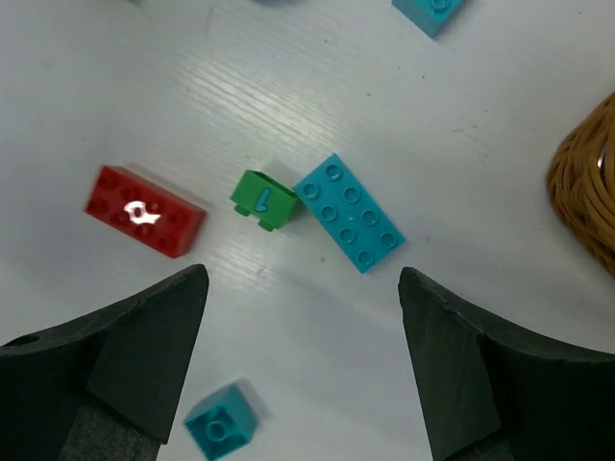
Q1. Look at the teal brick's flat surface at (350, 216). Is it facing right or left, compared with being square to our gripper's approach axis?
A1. Left

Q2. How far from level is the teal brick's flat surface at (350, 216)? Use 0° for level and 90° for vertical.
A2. 3 deg

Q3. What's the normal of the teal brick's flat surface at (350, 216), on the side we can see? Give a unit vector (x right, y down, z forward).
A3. (-0.14, 0.10, -0.98)

